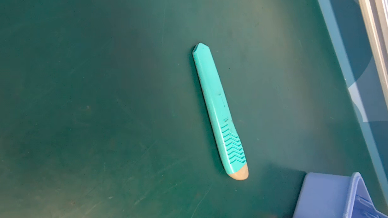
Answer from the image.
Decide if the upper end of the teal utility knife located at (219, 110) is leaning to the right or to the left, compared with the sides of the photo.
left
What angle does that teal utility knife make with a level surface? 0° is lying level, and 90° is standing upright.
4°
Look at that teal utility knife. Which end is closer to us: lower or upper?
upper
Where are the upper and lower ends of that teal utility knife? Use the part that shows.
(199, 43) and (239, 180)
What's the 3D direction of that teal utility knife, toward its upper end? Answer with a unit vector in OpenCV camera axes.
(-0.30, -0.95, -0.12)
